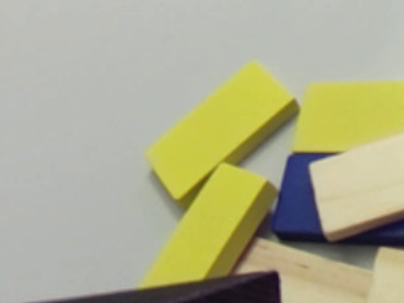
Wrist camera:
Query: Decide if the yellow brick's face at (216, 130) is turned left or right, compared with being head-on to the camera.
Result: left
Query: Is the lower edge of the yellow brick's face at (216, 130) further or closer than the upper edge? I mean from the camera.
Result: closer
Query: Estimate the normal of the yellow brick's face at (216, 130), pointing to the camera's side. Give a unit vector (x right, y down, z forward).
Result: (-0.43, -0.50, -0.75)
